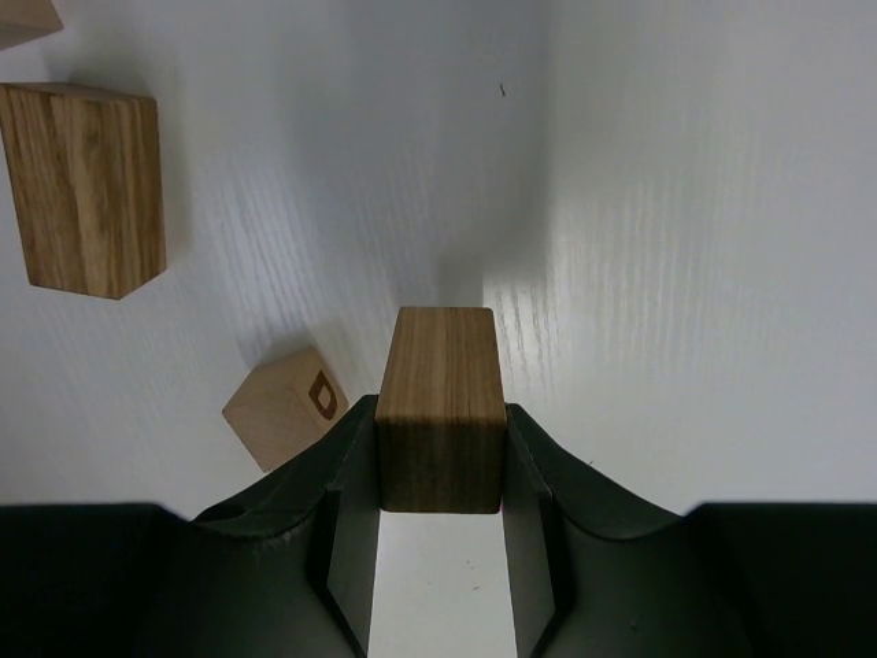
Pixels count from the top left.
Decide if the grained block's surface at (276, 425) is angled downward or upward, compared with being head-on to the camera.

down

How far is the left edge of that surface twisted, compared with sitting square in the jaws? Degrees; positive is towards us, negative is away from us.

-1

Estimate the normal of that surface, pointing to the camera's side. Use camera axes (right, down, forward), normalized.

(-0.03, 0.37, -0.93)

